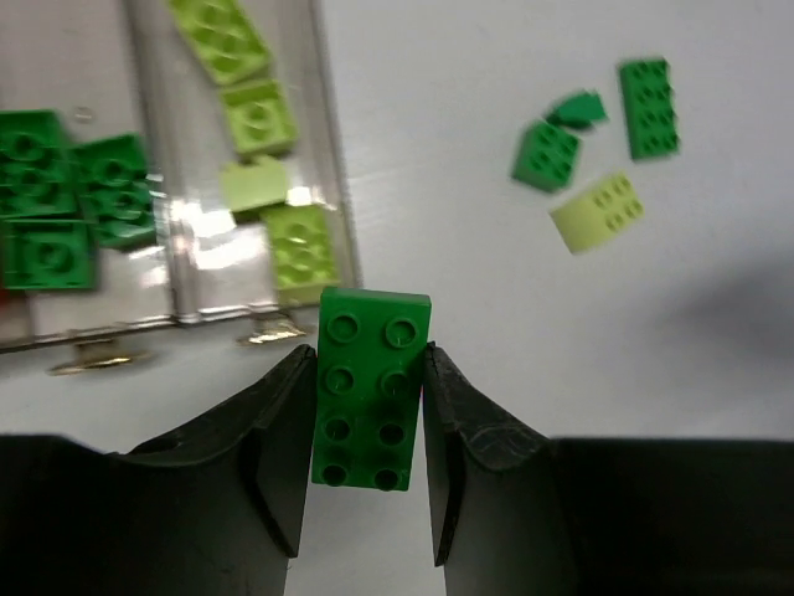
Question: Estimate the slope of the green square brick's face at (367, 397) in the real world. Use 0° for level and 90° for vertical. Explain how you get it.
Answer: Normal (right, down, forward): x=0.07, y=0.24, z=-0.97
Up: x=0.26, y=0.01, z=-0.97
Result: 18°

